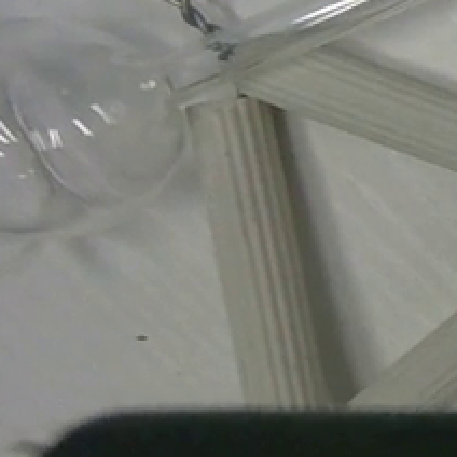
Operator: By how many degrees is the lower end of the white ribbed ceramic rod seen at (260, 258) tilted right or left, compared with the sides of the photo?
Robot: 10° right.
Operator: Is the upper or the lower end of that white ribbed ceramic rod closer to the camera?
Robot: The upper end.
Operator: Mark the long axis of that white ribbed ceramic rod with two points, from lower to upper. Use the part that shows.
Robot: (289, 417) and (231, 99)
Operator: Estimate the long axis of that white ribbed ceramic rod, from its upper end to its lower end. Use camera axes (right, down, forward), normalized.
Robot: [0.17, 0.98, 0.12]
